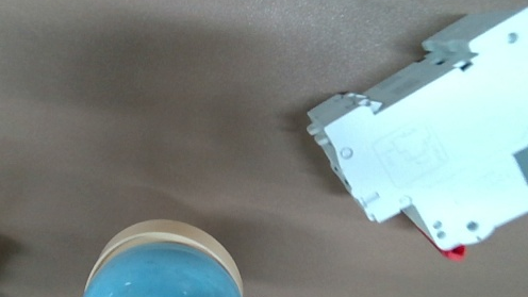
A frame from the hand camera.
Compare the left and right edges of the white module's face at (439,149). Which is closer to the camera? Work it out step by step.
Normal (right, down, forward): (0.08, 0.24, -0.97)
Result: Left.
